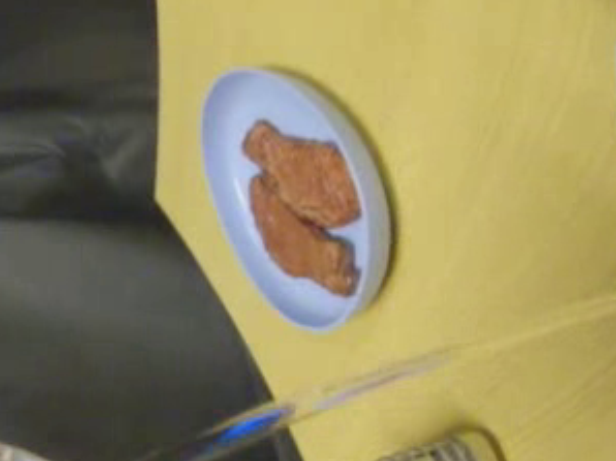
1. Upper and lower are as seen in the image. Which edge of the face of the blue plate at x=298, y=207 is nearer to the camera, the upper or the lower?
upper
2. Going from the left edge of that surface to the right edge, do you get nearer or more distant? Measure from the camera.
nearer
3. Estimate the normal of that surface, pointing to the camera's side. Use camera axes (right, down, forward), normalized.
x=-0.86, y=0.13, z=-0.49
